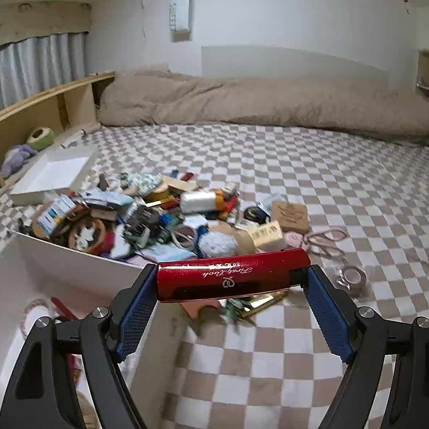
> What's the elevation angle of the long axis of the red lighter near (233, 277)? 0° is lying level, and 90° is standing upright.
1 deg
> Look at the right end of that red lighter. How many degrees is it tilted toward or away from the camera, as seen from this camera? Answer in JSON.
{"direction": "away", "degrees": 5}
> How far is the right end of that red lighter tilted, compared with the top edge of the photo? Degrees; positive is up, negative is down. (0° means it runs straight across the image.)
7
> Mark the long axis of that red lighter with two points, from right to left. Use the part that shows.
(310, 265) and (156, 283)
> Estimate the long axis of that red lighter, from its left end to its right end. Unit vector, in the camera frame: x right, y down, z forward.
[1.00, -0.09, 0.02]
